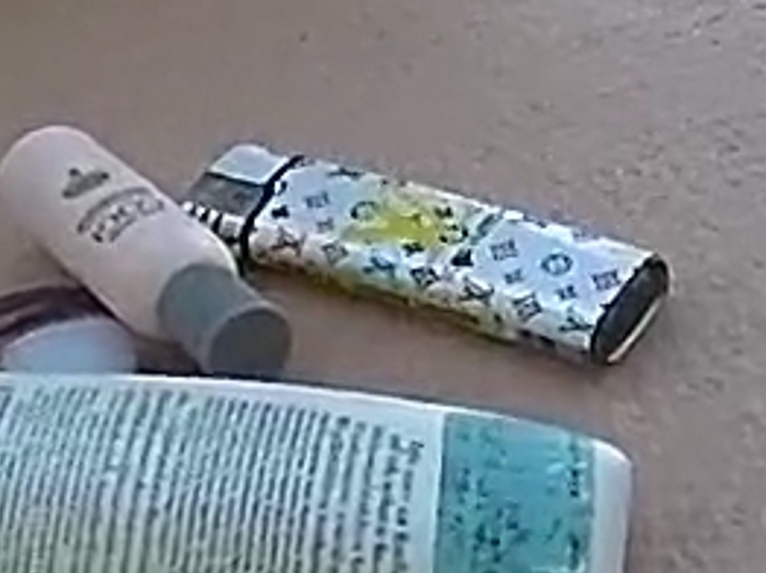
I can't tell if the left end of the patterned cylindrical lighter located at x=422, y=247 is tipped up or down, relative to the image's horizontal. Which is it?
up

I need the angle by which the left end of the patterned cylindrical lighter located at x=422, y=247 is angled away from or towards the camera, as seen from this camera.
away by 34°

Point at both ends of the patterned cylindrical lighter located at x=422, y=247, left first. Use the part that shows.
x=186, y=187 and x=655, y=319

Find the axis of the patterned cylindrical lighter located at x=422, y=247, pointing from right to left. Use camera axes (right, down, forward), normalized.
(-0.80, -0.23, 0.56)

